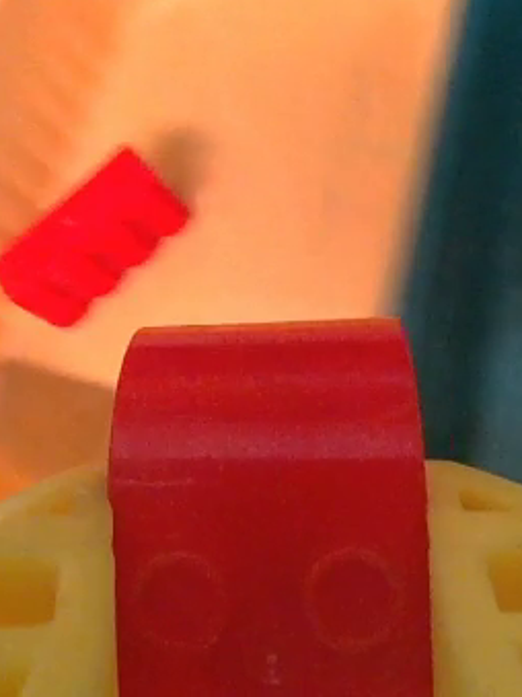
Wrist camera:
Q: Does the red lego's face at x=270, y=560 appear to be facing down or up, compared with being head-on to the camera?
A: Down
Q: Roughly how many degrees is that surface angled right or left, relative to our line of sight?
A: Left by 6°
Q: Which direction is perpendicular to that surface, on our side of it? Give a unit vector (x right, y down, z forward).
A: [-0.11, 0.11, -0.99]
